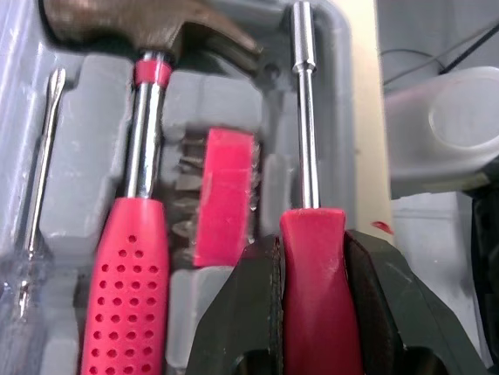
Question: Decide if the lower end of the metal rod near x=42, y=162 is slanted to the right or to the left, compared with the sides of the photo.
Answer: left

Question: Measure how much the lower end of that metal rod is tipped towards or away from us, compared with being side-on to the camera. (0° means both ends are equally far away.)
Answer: towards by 20 degrees

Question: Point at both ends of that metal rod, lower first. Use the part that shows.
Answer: x=27, y=256 and x=58, y=67

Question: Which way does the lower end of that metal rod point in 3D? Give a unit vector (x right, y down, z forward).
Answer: (-0.01, 0.95, -0.31)

